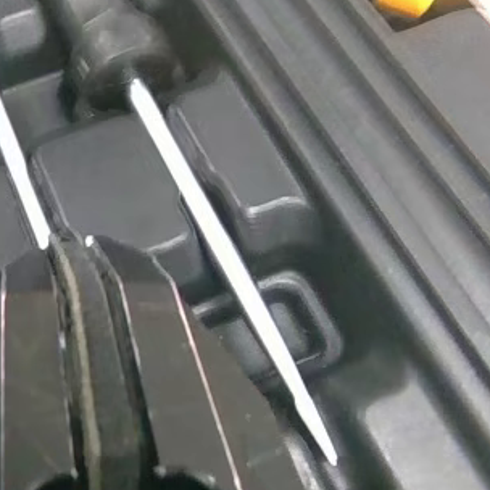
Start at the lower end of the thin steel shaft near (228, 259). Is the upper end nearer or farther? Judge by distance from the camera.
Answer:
Farther
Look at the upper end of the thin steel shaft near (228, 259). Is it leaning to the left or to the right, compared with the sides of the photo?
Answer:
Left
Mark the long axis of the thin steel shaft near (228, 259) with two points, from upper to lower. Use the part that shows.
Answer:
(131, 81) and (337, 462)
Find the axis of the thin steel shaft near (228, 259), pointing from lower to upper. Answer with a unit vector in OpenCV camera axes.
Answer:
x=-0.45, y=-0.85, z=0.27
